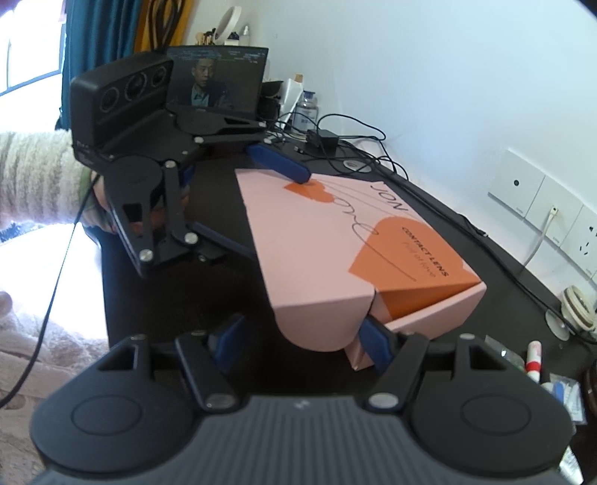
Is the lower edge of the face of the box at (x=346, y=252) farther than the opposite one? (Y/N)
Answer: N
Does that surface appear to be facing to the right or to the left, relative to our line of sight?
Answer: Right
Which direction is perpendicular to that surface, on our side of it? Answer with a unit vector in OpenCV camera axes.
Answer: (0.21, -0.80, -0.56)
